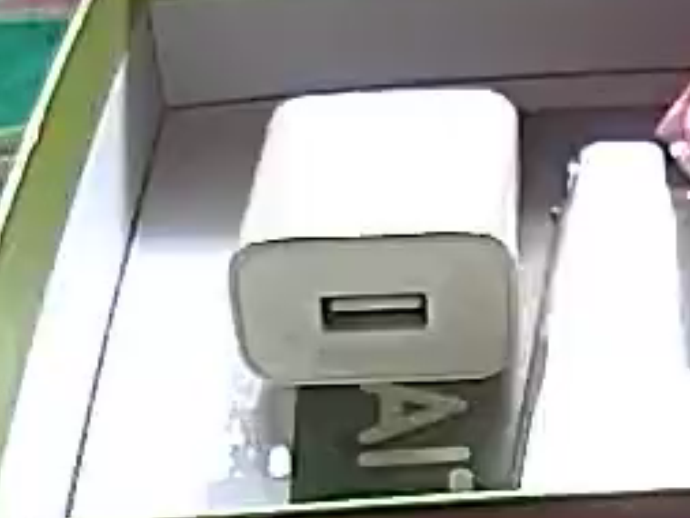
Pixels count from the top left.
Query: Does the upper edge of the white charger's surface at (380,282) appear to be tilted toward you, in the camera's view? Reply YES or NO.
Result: YES
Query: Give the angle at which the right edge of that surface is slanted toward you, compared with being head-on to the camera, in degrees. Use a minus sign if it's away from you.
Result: 7
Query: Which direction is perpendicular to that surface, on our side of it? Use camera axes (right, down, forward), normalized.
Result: (-0.13, 0.46, -0.88)
